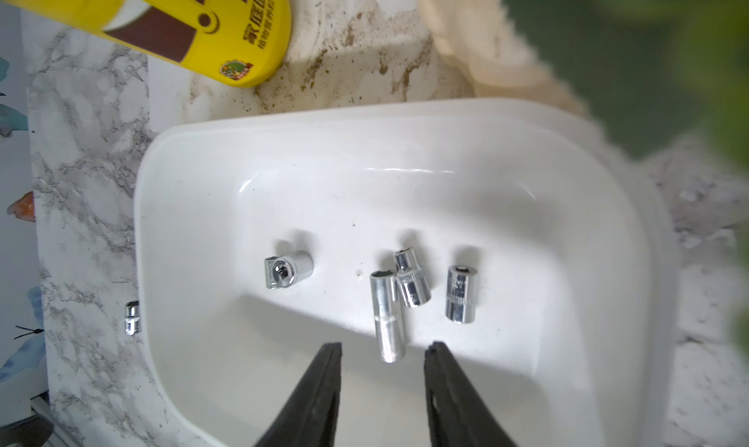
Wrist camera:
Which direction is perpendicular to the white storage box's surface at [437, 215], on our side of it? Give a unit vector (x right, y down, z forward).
x=-0.41, y=0.15, z=-0.90
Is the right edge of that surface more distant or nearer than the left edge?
nearer
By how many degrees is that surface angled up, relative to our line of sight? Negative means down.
-7
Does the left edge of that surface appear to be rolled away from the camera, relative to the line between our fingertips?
yes
